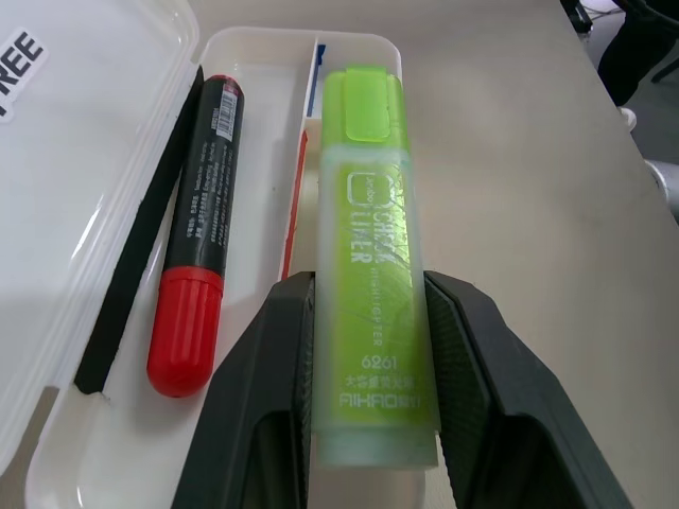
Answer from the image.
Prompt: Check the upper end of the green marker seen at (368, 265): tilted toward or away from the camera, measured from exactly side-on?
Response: Away

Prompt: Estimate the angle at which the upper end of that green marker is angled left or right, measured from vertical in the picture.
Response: 1 degree left

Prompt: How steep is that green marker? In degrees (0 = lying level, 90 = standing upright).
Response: 4 degrees

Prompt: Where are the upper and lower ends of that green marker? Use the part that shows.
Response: (364, 65) and (372, 469)

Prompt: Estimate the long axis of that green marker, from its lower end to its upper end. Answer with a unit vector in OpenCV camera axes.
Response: (0.02, -0.88, 0.47)

